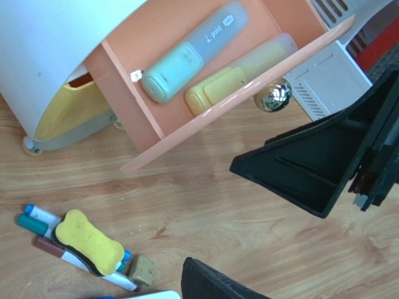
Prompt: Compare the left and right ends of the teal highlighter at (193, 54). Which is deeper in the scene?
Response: right

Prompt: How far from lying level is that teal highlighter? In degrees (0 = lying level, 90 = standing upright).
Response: 2 degrees

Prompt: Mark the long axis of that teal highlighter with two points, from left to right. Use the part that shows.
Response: (148, 94) and (244, 8)

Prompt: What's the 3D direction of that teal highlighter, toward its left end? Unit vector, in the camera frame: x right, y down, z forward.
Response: [-0.47, 0.54, -0.70]

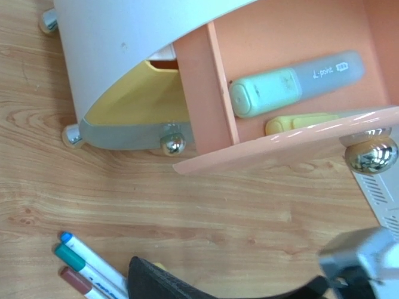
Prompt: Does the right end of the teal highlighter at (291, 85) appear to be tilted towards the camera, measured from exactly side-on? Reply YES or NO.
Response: NO

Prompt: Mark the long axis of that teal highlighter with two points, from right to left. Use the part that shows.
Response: (363, 63) and (231, 103)

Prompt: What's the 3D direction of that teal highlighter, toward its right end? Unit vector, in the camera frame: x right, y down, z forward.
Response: [0.63, -0.22, 0.74]

